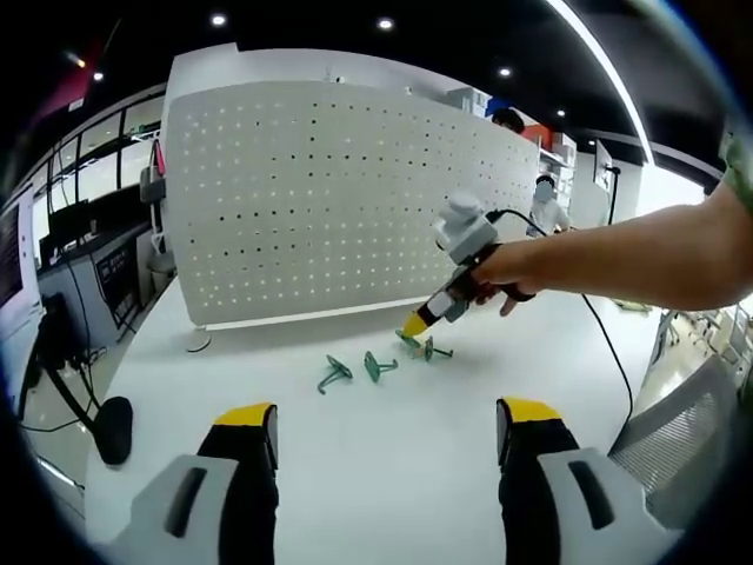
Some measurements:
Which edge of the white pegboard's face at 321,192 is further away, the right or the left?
The right edge.
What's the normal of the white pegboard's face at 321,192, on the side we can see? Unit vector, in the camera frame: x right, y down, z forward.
x=0.36, y=0.41, z=-0.84
